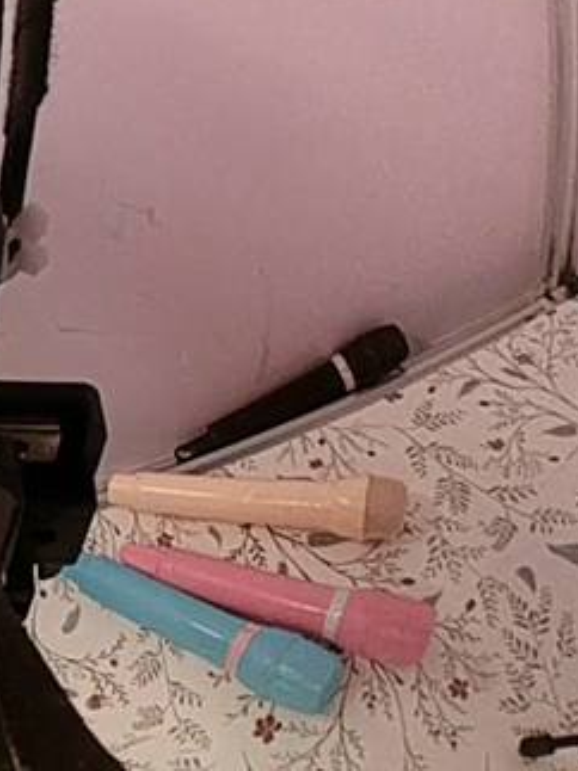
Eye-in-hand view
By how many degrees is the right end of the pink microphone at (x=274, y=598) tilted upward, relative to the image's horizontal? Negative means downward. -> -16
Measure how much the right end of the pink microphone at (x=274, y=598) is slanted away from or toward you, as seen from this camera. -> 16 deg toward
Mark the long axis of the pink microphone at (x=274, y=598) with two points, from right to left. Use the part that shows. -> (x=429, y=639) and (x=122, y=551)
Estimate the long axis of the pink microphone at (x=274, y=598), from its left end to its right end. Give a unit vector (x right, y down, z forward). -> [0.94, 0.16, -0.31]
